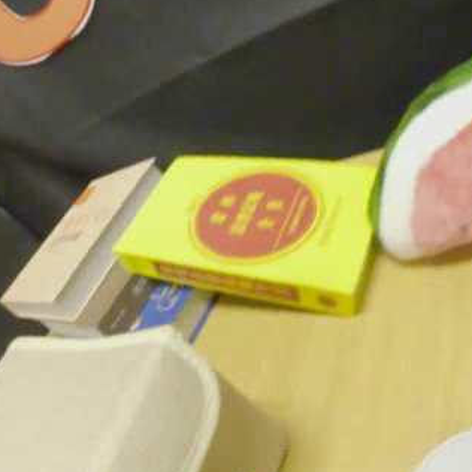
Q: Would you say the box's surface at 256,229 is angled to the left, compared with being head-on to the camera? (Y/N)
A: Y
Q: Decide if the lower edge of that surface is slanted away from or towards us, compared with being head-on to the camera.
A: Towards
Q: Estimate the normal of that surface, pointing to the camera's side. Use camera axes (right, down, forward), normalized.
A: [-0.25, -0.64, -0.73]
